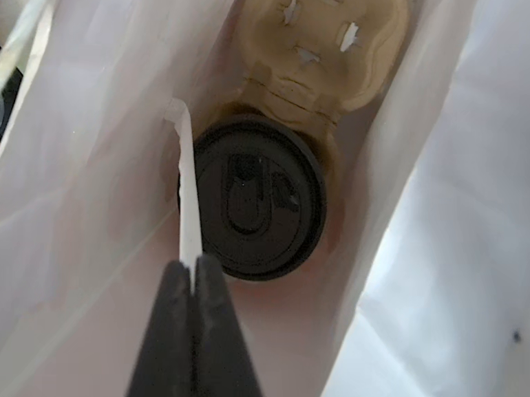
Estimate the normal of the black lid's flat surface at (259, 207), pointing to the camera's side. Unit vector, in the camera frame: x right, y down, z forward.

x=-0.04, y=0.32, z=-0.95

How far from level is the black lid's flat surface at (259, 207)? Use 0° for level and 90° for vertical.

4°.

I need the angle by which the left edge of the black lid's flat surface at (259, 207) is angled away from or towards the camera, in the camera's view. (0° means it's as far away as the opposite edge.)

Away from the camera by 3°.

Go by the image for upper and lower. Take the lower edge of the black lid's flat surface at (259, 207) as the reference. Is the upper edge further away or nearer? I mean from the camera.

Nearer.

